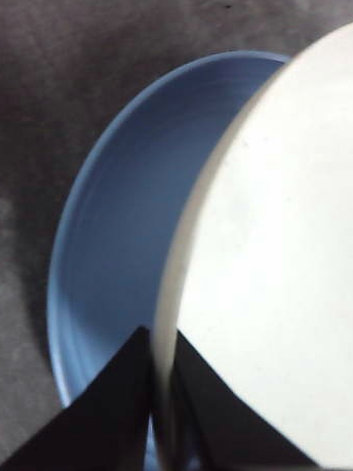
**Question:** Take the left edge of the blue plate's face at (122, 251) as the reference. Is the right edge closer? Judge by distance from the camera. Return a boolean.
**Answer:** False

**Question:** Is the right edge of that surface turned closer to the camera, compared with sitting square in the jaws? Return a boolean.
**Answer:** False

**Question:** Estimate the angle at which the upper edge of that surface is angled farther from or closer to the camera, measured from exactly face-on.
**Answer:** Closer to the camera by 5 degrees

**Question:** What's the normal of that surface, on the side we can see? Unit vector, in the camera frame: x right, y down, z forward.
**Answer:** (0.62, 0.05, -0.78)

